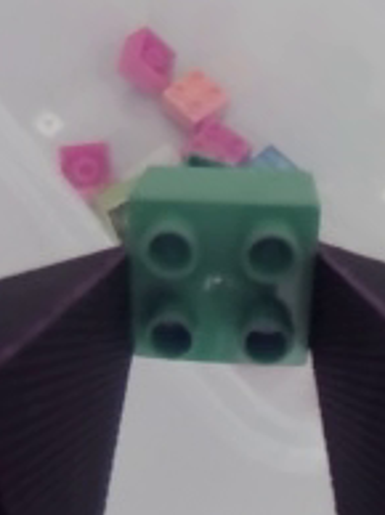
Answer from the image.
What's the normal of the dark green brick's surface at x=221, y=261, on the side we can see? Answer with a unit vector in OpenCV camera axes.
(-0.10, 0.35, -0.93)

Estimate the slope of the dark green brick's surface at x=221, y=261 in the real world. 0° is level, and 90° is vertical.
42°

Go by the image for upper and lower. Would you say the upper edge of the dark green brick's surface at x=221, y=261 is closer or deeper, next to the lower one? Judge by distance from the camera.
Closer

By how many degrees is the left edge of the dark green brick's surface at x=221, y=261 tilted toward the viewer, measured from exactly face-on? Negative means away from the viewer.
-3

